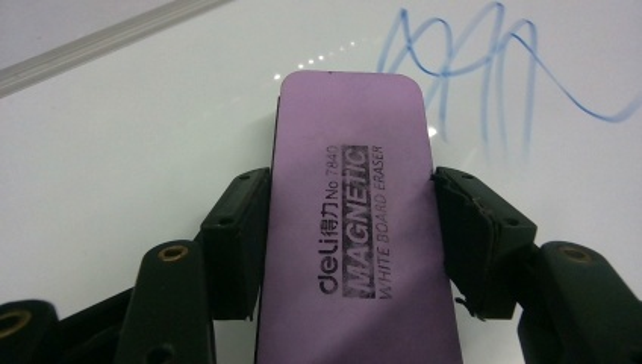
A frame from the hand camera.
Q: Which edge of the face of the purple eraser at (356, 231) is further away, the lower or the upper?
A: upper
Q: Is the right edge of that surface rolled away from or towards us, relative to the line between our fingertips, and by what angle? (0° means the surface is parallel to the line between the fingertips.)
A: away by 2°
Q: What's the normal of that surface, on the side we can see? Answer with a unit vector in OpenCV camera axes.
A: (0.03, -0.43, -0.90)
